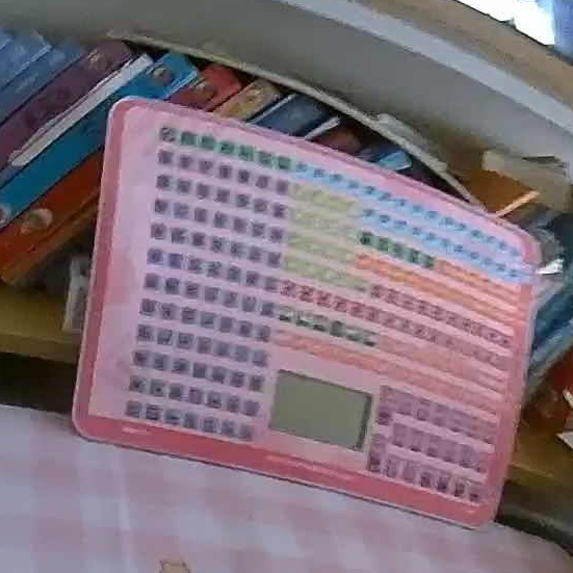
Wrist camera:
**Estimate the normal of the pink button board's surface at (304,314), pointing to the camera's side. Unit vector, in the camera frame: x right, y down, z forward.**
x=0.36, y=-0.04, z=-0.93

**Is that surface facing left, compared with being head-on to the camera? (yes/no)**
No.

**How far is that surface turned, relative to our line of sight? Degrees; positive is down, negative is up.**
0

